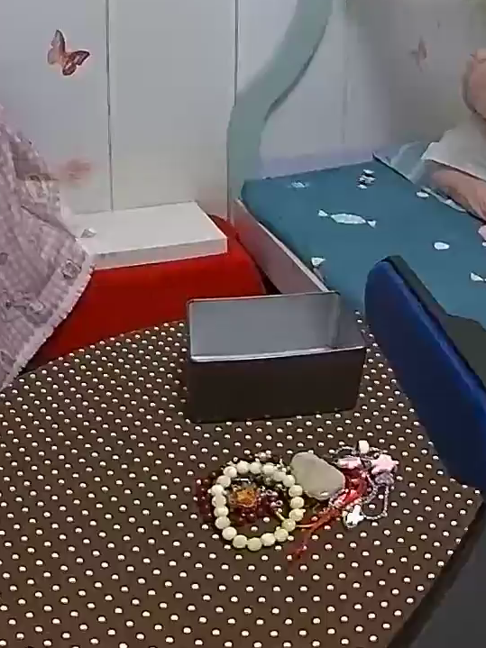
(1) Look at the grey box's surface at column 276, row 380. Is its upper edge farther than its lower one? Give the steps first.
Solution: Normal (right, down, forward): x=0.13, y=0.55, z=-0.83
Result: No.
